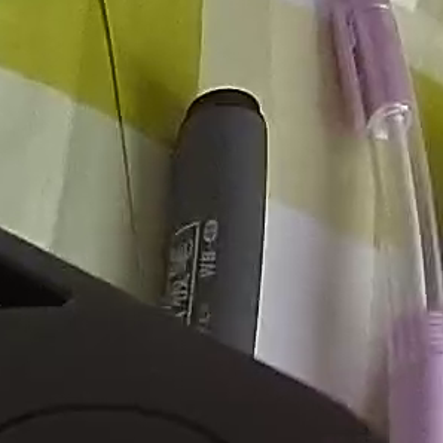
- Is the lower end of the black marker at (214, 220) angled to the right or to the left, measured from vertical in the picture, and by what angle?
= 8° left
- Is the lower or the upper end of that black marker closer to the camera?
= lower
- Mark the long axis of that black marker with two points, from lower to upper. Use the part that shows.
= (192, 350) and (228, 89)
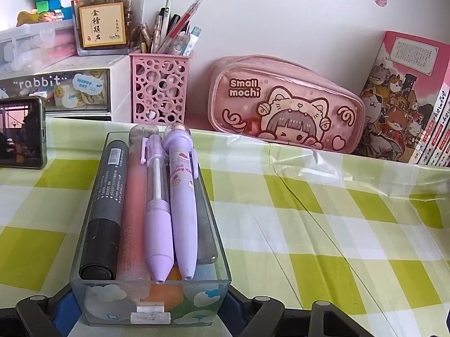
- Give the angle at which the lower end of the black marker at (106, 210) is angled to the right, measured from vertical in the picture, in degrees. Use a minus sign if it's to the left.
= -9
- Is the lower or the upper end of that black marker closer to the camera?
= lower
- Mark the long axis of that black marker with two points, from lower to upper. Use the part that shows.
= (97, 281) and (118, 140)
